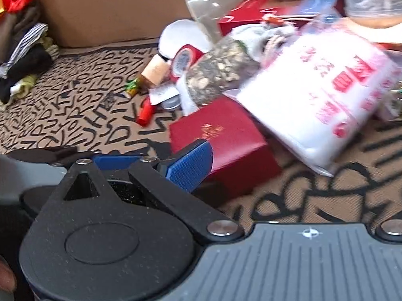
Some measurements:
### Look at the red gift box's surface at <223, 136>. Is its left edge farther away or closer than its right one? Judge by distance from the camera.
Farther away

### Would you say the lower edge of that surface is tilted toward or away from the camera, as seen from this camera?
Toward the camera

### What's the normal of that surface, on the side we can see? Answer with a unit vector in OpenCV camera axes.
(-0.48, -0.60, -0.64)

